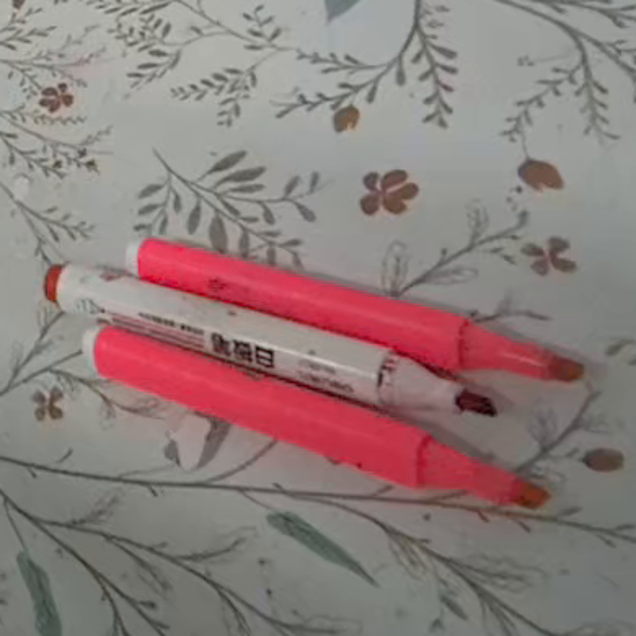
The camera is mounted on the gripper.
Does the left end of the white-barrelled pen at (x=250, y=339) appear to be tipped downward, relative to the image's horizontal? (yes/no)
no
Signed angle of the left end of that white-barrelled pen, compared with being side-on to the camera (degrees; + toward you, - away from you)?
-22
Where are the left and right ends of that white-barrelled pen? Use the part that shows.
(x=45, y=277) and (x=495, y=414)
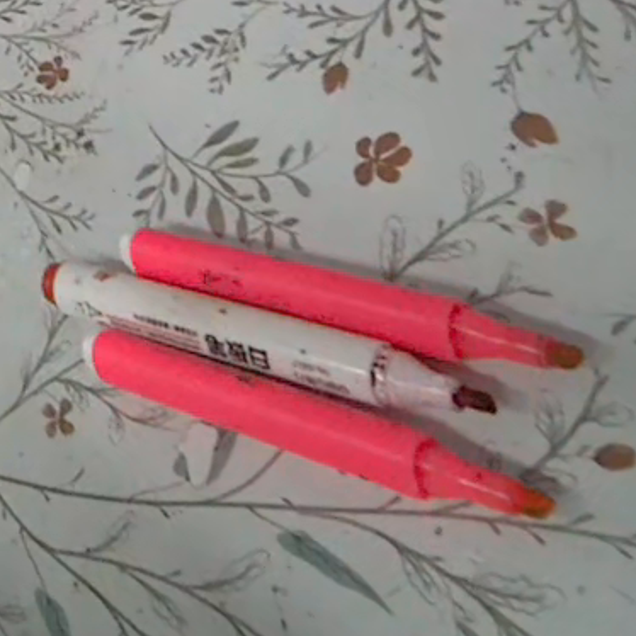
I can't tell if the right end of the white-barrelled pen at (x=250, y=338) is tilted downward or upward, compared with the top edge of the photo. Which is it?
down
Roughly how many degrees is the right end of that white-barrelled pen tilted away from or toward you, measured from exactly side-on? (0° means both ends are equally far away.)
toward by 29 deg
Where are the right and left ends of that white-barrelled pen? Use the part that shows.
(x=495, y=407) and (x=44, y=281)
